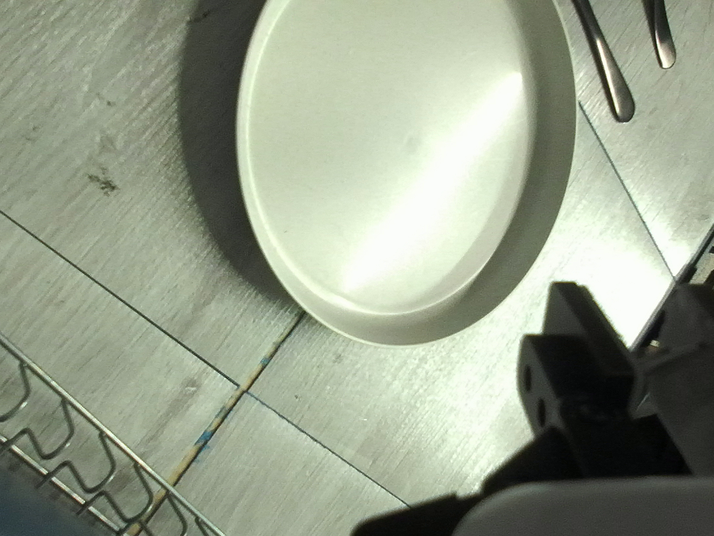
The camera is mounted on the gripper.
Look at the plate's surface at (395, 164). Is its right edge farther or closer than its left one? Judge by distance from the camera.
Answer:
farther
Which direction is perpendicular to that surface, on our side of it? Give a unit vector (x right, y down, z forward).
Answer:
x=0.54, y=0.16, z=-0.83
